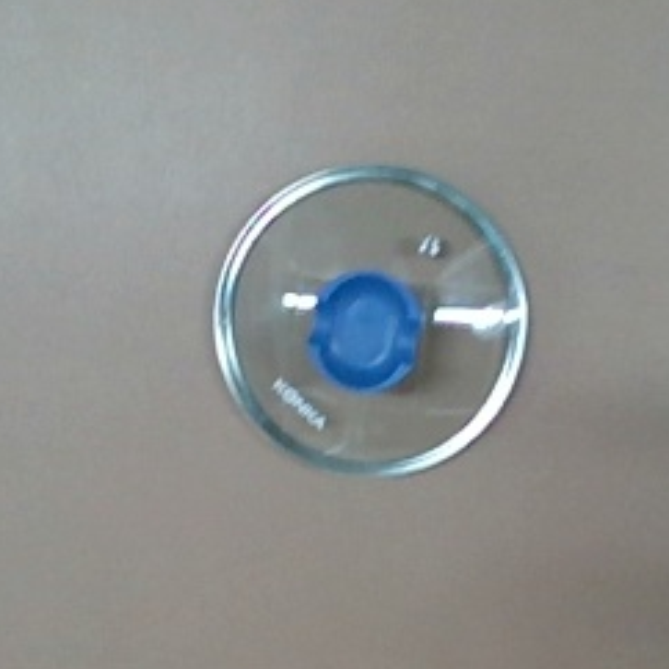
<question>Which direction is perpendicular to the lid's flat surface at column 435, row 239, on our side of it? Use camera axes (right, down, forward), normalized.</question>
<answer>x=-0.08, y=0.06, z=-1.00</answer>
